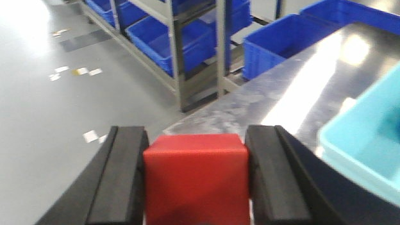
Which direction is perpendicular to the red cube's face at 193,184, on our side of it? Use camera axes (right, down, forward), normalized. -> [0.03, 0.35, -0.94]
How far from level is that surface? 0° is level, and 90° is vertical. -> 70°
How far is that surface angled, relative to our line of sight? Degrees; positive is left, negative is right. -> -1
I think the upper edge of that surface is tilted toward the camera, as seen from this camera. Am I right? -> Yes
